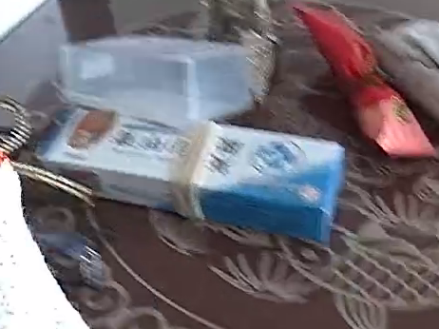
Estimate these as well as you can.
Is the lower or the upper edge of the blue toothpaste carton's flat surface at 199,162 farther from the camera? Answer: the upper edge
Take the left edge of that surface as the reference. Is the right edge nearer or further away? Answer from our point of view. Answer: nearer
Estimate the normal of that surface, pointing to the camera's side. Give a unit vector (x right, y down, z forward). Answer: [-0.11, -0.69, -0.72]
